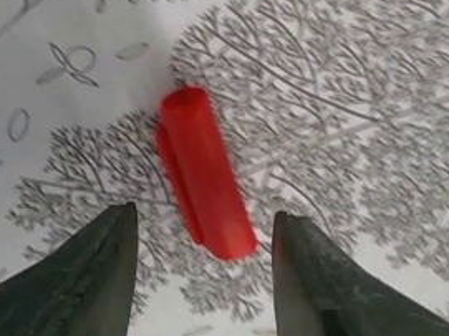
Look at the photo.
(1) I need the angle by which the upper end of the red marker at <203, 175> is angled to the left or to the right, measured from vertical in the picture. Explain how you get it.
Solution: Ends: upper <175, 91>; lower <230, 261>
Result: 18 degrees to the left.
